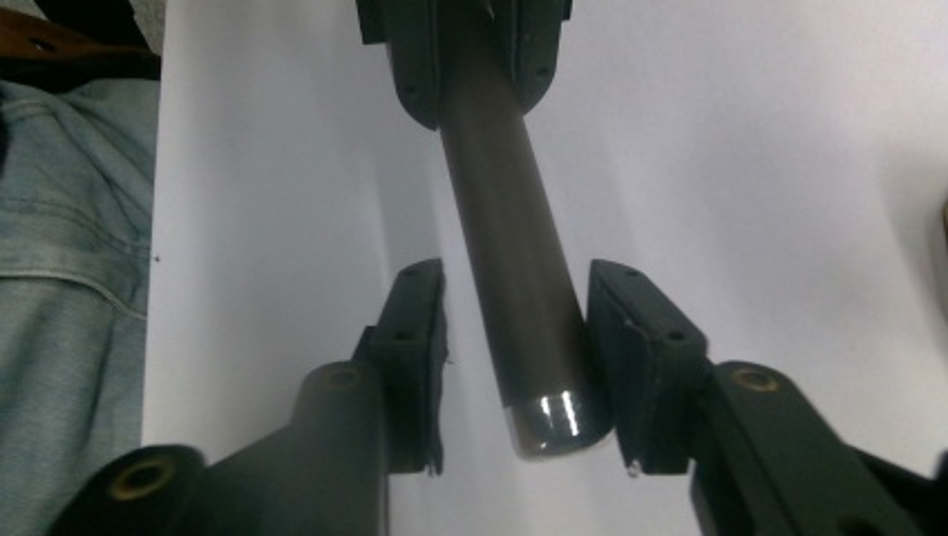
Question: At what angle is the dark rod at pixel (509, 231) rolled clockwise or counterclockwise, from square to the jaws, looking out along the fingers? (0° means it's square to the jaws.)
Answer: Counterclockwise by 15°

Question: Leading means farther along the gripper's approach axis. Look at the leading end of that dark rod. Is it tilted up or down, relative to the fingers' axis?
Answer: Up

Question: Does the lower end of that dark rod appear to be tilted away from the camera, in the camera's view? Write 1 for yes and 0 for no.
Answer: 0

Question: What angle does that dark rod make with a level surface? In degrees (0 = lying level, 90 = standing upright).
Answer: 6°

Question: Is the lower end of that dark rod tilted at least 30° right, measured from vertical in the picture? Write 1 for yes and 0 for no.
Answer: 0

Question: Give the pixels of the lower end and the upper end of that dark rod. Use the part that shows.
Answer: (567, 451) and (448, 1)

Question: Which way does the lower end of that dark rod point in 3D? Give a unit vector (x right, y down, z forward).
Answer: x=0.22, y=0.93, z=-0.30

